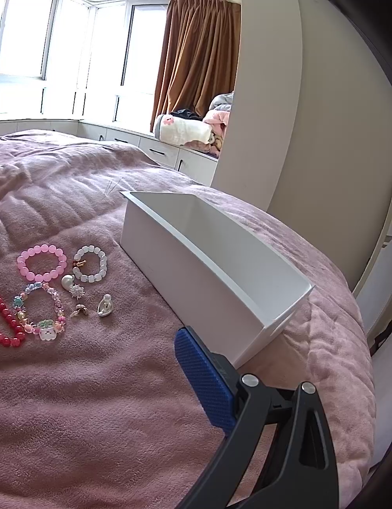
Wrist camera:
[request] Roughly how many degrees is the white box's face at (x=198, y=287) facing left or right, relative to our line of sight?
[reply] Left by 48°
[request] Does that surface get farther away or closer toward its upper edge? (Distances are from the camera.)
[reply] Closer
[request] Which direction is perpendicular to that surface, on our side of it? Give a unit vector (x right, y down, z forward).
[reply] x=-0.72, y=0.19, z=-0.67
